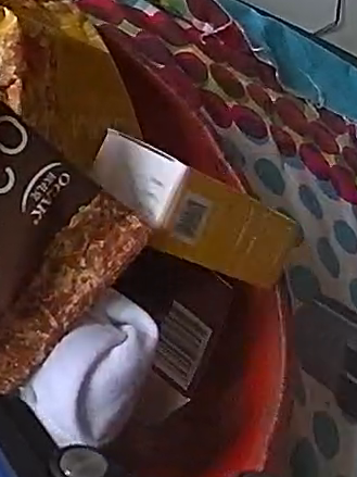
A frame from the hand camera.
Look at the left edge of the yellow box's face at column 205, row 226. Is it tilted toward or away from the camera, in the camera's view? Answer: toward
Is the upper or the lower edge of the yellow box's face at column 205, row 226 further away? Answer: lower
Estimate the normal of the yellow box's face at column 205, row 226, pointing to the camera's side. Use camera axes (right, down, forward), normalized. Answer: [0.63, 0.41, -0.66]
